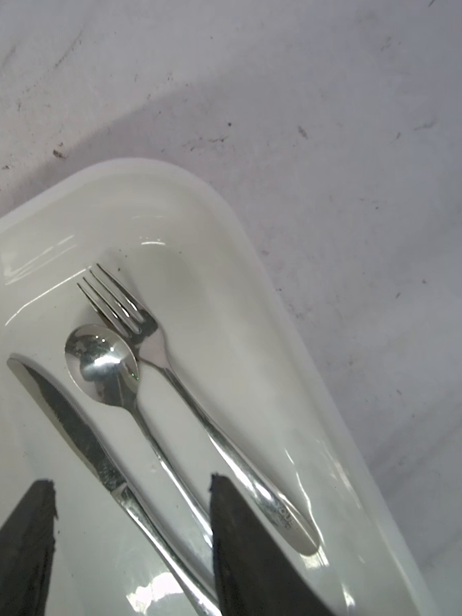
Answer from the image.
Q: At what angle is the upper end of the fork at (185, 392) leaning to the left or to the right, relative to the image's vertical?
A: 38° to the left.
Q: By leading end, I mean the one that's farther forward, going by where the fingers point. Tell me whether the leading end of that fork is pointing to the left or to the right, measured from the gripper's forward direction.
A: To the left.
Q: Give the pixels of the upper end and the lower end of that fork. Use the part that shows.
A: (89, 267) and (311, 556)
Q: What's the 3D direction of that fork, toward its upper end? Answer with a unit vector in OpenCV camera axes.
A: x=-0.66, y=-0.75, z=0.01
